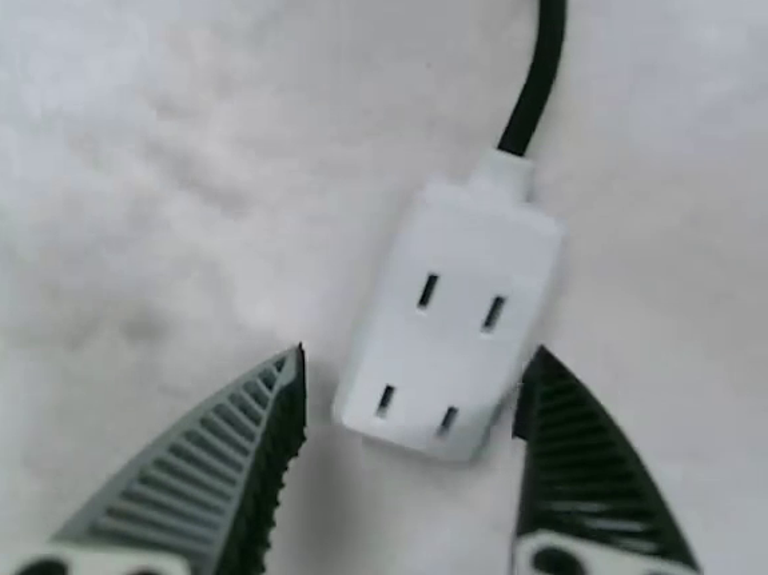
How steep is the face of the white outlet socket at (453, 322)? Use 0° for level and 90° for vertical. 1 deg
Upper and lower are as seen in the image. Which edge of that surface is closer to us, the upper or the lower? upper
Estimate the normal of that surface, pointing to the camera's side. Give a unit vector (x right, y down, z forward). (-0.06, 0.31, -0.95)
